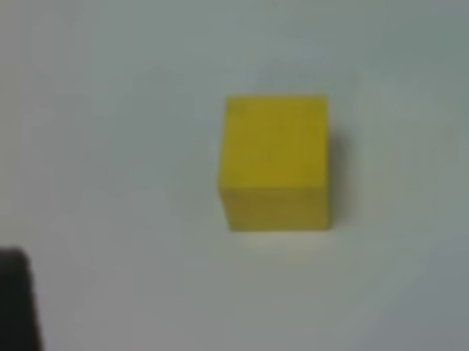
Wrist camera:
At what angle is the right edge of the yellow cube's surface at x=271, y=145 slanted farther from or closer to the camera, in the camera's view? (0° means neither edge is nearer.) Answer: Closer by 3 deg
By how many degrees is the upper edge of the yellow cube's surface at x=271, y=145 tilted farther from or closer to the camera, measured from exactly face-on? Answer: Farther by 28 deg
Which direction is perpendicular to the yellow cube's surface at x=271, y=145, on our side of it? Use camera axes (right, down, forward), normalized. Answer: x=-0.08, y=-0.44, z=-0.89
